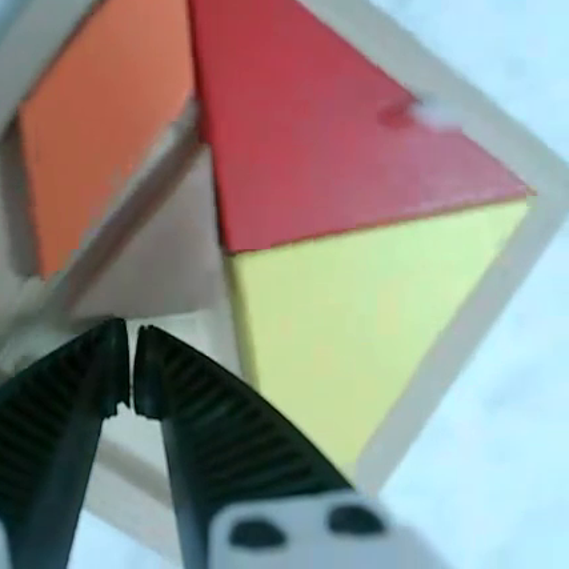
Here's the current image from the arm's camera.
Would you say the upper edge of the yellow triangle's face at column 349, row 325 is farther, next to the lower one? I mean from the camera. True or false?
False.
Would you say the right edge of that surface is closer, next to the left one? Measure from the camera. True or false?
False.
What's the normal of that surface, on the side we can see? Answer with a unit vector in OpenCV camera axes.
[0.34, 0.18, -0.92]
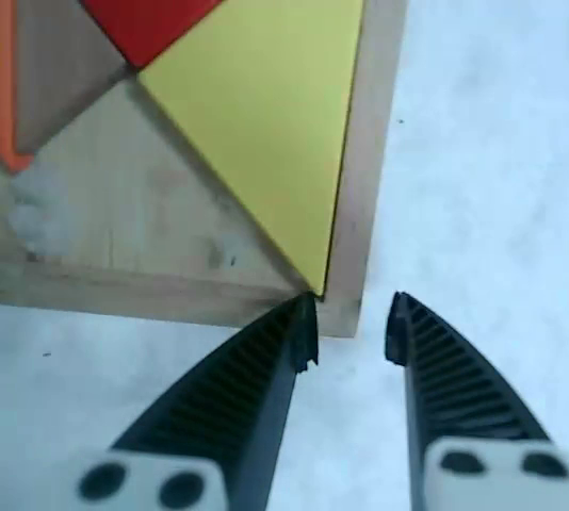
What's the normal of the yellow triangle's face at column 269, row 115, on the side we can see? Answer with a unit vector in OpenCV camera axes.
[-0.11, 0.24, -0.96]
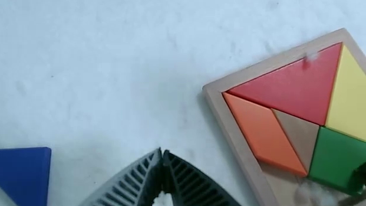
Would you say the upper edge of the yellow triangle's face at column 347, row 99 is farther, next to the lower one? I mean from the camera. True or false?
True.
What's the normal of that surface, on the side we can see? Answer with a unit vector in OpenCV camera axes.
[0.07, -0.31, -0.95]
